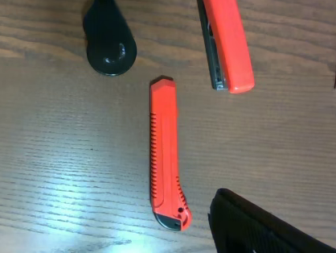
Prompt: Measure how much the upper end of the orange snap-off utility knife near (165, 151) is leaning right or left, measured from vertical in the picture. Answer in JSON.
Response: {"direction": "left", "degrees": 3}

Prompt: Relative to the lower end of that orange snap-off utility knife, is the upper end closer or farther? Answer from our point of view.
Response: closer

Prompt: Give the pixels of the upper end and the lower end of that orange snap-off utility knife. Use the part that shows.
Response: (161, 79) and (168, 229)

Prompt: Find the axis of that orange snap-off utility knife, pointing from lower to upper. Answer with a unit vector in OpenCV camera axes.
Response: [-0.04, -1.00, -0.09]

